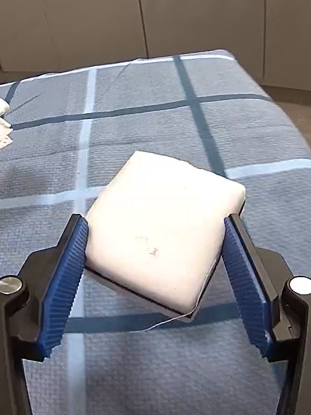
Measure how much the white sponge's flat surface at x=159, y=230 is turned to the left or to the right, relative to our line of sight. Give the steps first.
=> Normal (right, down, forward): x=-0.13, y=-0.52, z=-0.85
Result: Left by 7 deg.
